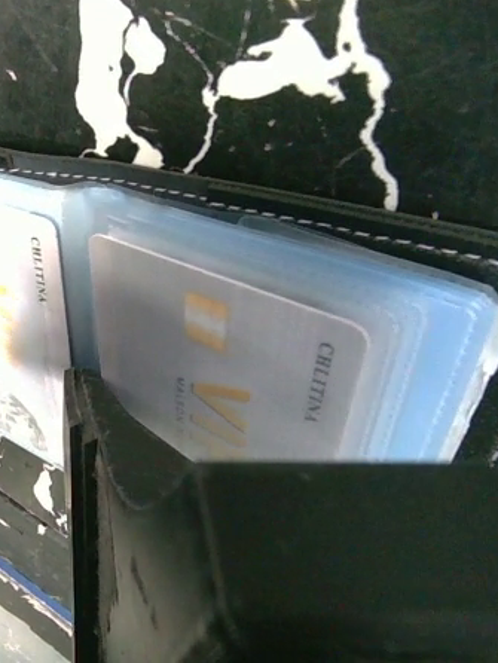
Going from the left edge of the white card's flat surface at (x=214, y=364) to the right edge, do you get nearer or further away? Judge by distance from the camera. nearer
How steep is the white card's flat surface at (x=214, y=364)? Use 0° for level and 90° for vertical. 7 degrees
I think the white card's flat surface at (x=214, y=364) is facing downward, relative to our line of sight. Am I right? yes
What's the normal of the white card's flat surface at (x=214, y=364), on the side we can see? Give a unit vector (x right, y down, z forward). [-0.44, 0.49, -0.75]
